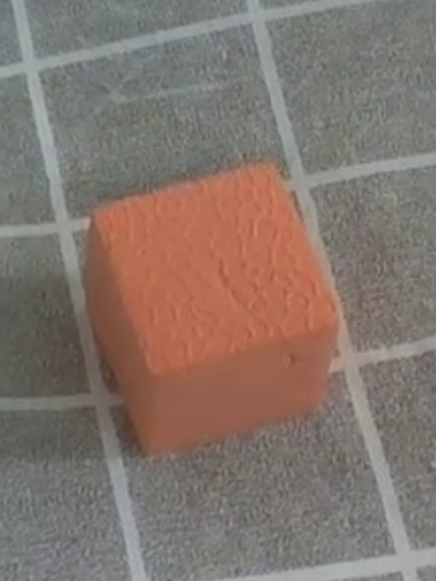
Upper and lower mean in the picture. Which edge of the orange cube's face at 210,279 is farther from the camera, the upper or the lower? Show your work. Normal (right, down, forward): x=0.12, y=-0.47, z=-0.87
Result: The upper edge
